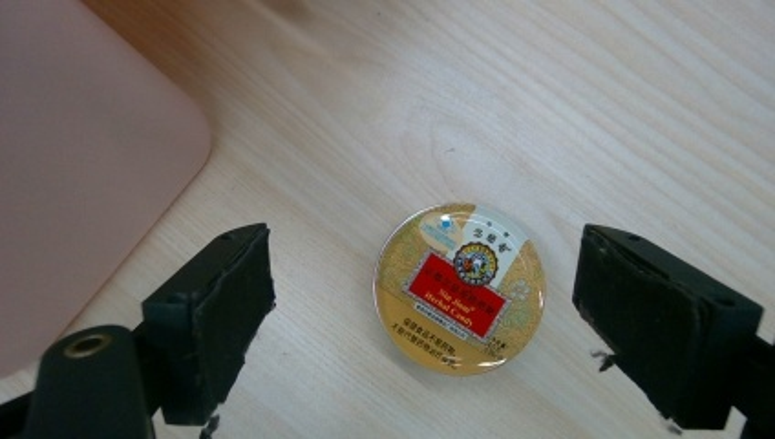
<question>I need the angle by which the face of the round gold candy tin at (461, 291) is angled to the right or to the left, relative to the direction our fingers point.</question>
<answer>0 deg.</answer>
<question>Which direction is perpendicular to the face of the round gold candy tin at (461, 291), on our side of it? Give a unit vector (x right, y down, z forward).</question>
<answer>x=0.02, y=-0.09, z=-1.00</answer>
